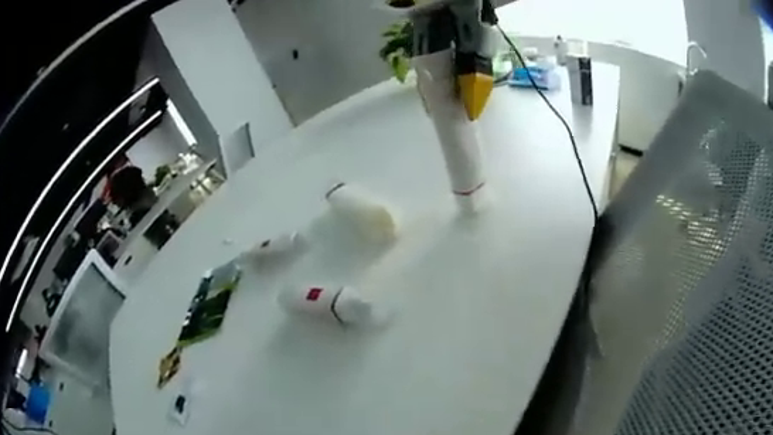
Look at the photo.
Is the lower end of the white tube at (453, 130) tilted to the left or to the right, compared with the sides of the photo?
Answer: right
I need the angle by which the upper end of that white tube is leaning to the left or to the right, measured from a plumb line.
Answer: 5° left
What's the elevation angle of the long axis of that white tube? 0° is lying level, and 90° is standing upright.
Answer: 84°
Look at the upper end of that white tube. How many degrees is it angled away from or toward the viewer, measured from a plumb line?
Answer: 4° away
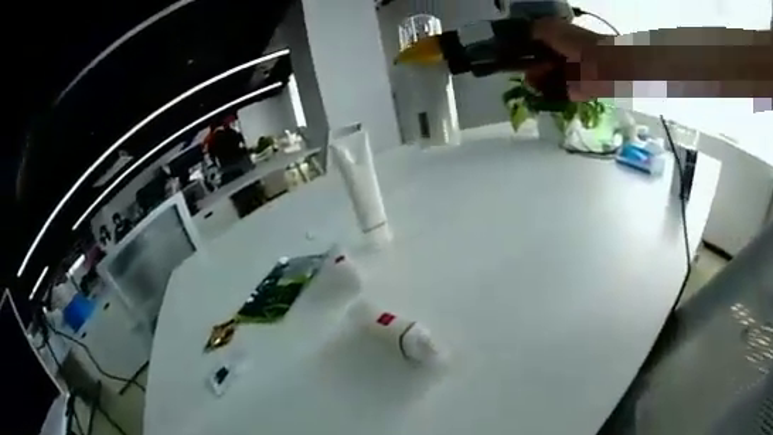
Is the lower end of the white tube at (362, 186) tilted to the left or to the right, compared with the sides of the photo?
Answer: right
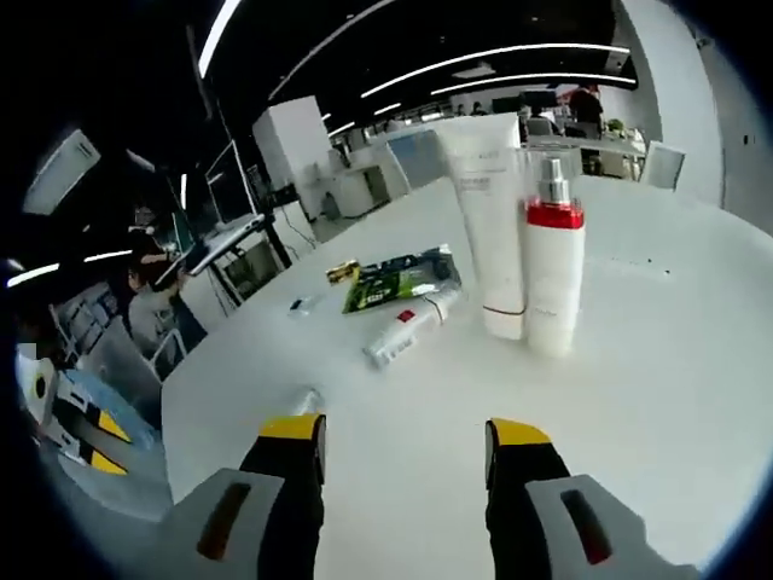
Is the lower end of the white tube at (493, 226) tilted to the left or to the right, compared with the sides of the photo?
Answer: right
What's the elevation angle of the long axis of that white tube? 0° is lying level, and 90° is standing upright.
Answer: 85°
